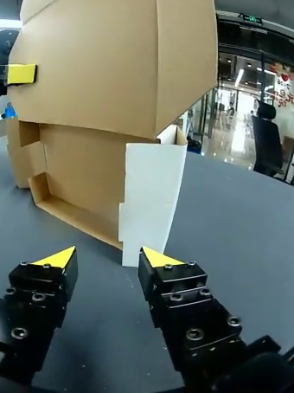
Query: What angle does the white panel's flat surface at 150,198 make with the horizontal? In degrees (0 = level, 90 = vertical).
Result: 88 degrees
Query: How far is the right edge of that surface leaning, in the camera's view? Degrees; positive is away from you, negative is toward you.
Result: 0
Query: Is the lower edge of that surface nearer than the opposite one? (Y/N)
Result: N
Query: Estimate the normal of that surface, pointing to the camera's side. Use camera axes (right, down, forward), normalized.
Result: (-0.01, 0.54, -0.84)
